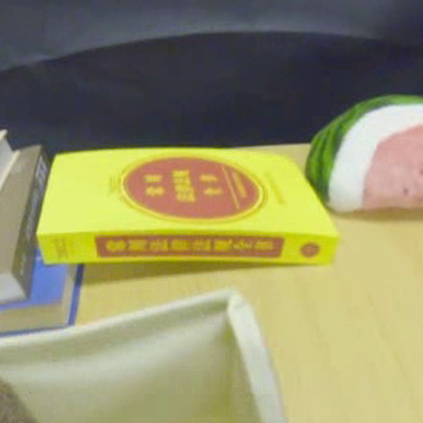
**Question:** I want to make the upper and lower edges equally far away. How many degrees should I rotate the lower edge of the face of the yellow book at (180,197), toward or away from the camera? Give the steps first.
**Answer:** Normal (right, down, forward): [0.09, -0.82, -0.57]
Result: turn it 57° away from the camera

